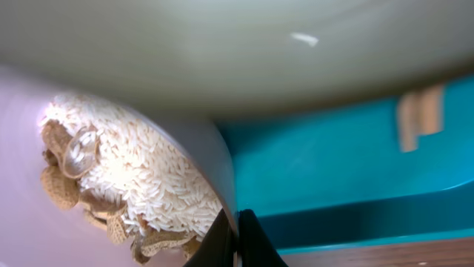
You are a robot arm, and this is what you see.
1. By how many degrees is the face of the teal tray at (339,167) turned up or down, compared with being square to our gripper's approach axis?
1 deg down
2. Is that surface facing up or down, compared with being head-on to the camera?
down
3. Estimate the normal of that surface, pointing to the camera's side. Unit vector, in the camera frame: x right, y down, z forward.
[-0.16, 0.44, -0.88]
